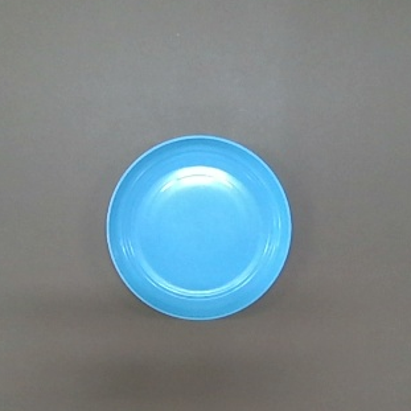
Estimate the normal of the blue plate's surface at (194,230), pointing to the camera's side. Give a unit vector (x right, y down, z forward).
(0.04, 0.01, -1.00)
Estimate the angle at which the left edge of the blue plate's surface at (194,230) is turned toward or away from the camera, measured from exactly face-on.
Toward by 1 degree
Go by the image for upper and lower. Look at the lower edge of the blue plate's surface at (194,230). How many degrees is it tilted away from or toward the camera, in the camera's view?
Away by 3 degrees
